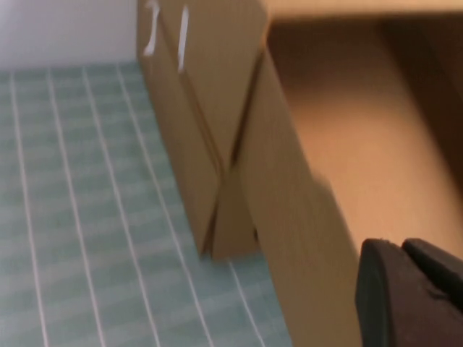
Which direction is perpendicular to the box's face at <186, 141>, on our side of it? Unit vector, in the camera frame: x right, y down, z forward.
(-0.93, 0.12, -0.34)
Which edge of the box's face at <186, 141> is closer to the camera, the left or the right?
Right
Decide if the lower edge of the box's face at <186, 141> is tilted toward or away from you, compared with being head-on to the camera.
Away
